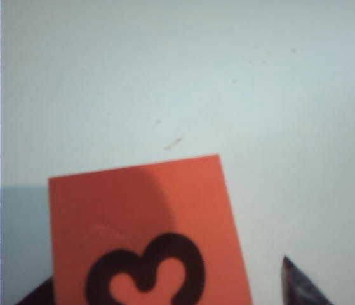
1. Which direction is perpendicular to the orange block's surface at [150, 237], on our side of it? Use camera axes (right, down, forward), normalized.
[0.08, -0.31, -0.95]
